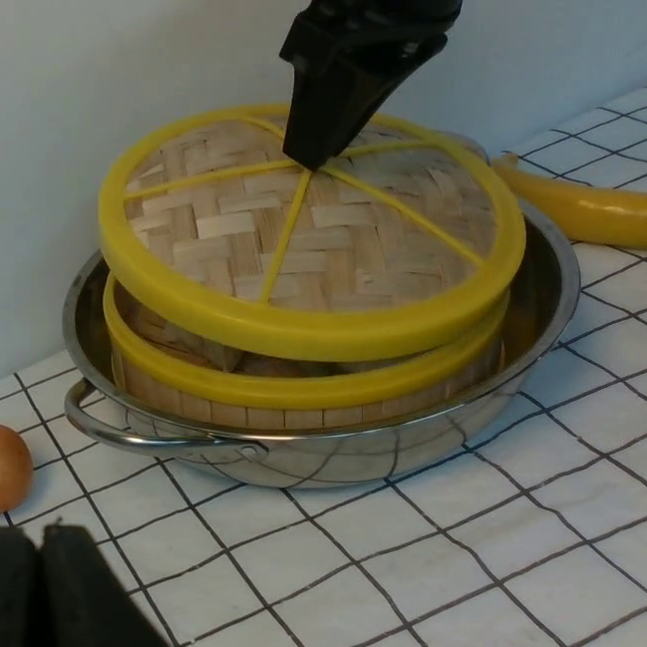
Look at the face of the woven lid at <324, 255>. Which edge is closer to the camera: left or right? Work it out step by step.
Normal (right, down, forward): [0.14, -0.72, -0.68]
Result: The left edge.
